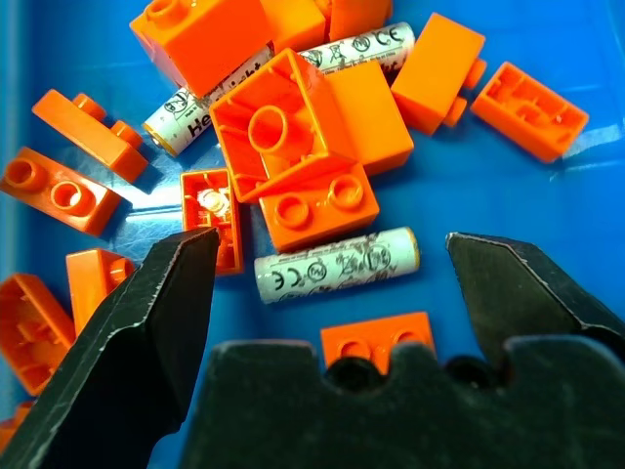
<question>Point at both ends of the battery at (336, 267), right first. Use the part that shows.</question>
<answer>(417, 247) and (257, 286)</answer>
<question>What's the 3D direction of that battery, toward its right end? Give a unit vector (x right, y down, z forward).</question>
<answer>(0.97, -0.23, 0.07)</answer>
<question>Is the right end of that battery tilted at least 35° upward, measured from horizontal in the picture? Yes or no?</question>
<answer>No.</answer>
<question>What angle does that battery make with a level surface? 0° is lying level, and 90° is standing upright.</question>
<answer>0°.</answer>
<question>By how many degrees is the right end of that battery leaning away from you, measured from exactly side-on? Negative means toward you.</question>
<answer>7</answer>
